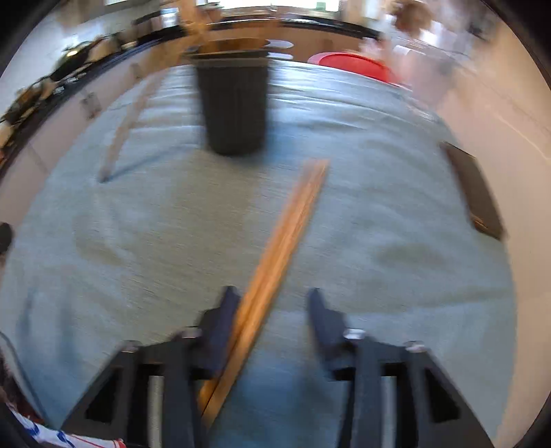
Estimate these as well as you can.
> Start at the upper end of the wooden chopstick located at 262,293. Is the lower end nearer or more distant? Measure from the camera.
Nearer
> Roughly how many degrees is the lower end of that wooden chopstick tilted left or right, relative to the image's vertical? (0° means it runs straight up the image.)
Left by 23°
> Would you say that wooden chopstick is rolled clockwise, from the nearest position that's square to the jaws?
Yep
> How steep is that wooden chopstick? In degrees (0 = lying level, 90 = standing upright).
1°
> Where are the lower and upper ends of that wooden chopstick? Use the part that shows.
203,424 and 319,157
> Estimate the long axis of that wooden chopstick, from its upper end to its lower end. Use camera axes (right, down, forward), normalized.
(-0.36, 0.78, -0.52)
